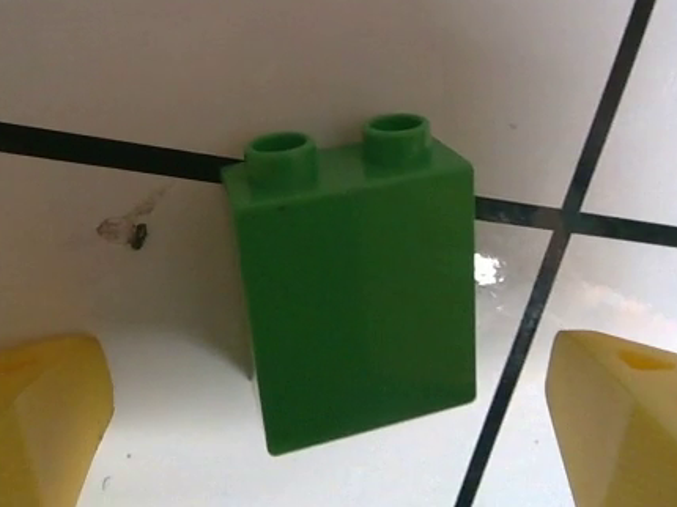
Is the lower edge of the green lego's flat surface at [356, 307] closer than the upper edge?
No.
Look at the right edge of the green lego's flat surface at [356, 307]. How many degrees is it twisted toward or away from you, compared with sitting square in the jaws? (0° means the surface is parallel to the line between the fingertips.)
Away from me by 15°.
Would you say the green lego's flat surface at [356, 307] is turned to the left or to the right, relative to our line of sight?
To the right.
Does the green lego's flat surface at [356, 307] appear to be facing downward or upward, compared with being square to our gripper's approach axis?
Upward.
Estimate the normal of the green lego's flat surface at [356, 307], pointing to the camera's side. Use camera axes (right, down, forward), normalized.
[0.28, 0.45, -0.85]
